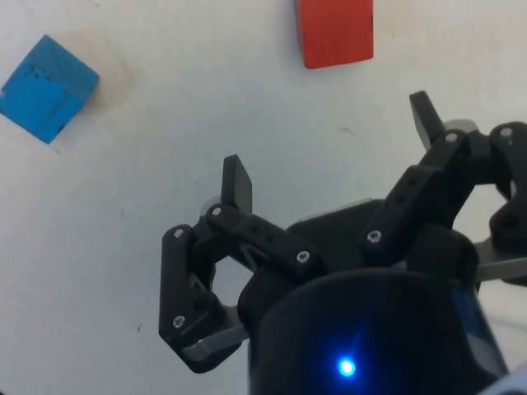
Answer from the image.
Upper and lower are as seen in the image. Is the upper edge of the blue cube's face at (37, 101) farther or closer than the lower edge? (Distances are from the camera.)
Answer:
Closer.
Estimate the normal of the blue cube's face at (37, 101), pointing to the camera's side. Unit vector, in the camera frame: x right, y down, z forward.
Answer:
x=0.04, y=0.57, z=-0.82
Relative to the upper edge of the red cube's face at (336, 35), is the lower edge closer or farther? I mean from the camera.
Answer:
Farther.
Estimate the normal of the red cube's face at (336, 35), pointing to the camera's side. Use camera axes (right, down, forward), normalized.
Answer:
x=0.01, y=0.62, z=-0.78
